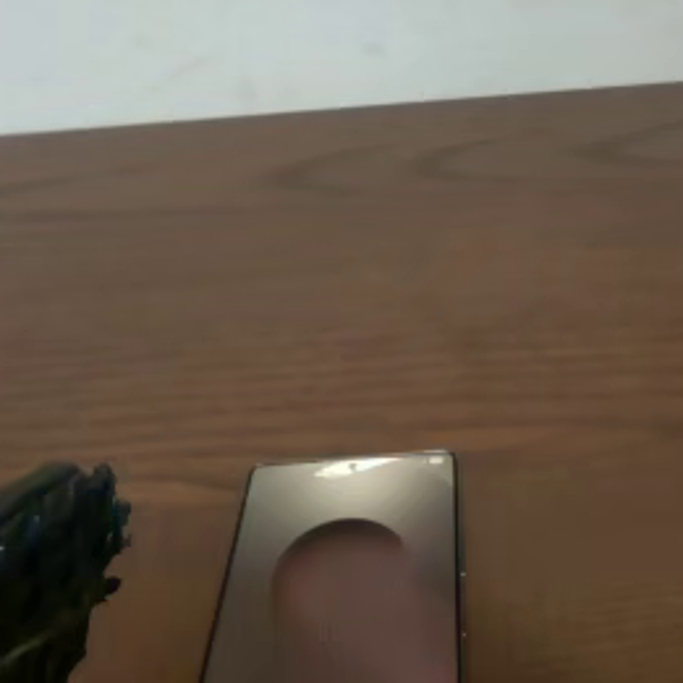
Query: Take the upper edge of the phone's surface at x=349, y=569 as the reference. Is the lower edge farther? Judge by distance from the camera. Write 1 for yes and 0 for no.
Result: 0
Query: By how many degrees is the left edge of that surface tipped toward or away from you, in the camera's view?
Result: 9° away
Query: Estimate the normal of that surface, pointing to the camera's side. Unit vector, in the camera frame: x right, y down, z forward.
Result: x=-0.11, y=-0.77, z=-0.63
